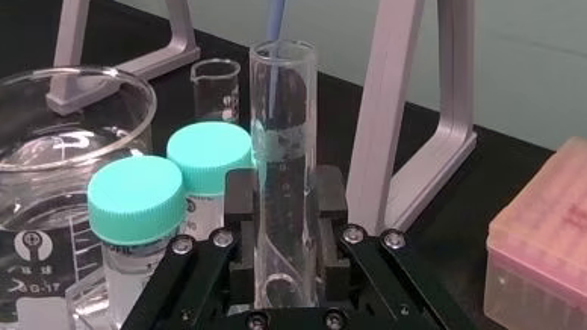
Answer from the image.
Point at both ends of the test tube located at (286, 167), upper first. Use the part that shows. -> (286, 41) and (285, 308)
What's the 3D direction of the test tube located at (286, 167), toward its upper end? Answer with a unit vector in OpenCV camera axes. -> [0.01, -0.93, -0.38]
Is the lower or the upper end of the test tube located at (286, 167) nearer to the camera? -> Upper
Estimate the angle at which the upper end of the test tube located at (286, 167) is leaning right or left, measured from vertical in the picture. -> 0 degrees
